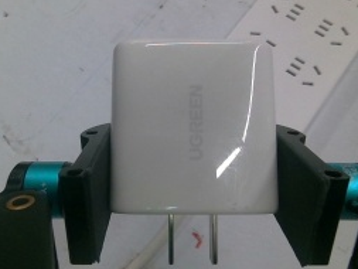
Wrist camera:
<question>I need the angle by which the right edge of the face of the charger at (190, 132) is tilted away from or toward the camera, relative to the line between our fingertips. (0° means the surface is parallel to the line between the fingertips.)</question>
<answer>Toward by 1 degree</answer>
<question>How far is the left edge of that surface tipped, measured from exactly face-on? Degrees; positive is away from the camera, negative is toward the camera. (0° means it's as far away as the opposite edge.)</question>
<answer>-4</answer>
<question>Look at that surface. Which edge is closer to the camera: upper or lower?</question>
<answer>Lower</answer>
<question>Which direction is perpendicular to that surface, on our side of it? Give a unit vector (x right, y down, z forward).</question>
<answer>[0.04, -0.13, -0.99]</answer>
